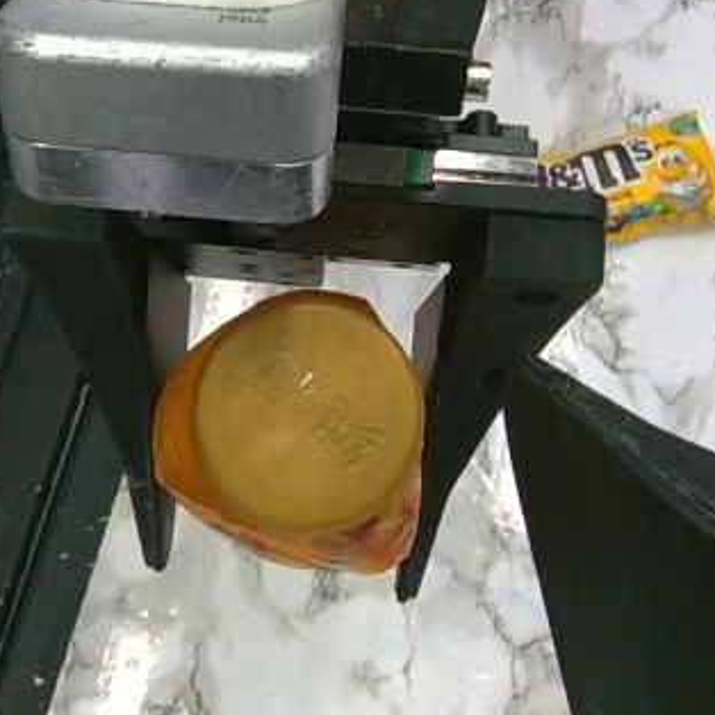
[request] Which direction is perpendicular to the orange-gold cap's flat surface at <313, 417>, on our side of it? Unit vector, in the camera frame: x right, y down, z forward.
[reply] [0.06, -0.18, -0.98]
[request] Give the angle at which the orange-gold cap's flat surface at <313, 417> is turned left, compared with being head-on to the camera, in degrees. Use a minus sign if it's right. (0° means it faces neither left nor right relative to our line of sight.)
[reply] 0
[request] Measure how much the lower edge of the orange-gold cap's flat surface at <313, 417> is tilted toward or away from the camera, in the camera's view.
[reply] toward by 7 degrees
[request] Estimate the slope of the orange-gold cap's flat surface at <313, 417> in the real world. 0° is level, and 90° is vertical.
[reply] 5 degrees
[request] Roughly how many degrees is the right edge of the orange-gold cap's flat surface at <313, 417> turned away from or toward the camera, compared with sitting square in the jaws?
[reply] toward by 1 degree
